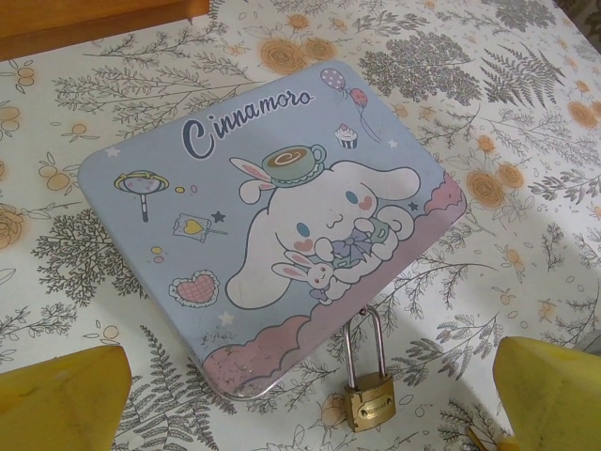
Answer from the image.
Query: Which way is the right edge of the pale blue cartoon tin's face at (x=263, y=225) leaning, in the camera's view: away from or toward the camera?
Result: away from the camera
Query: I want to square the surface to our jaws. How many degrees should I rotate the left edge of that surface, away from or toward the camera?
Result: turn it 18 degrees away from the camera
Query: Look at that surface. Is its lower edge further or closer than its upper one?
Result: closer
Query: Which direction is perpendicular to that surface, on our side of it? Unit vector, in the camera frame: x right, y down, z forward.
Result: x=0.28, y=-0.40, z=-0.87
